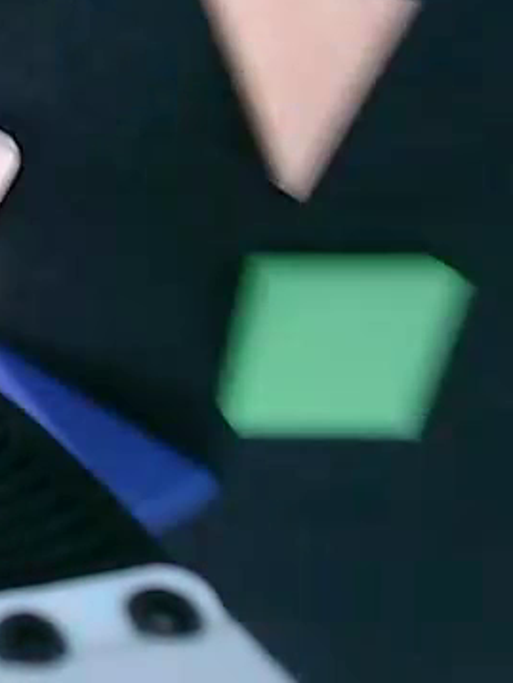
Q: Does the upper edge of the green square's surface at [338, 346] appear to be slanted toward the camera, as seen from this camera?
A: Yes.
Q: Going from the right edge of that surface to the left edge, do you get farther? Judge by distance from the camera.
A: No.
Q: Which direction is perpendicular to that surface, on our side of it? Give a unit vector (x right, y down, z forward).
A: (0.34, 0.53, -0.78)
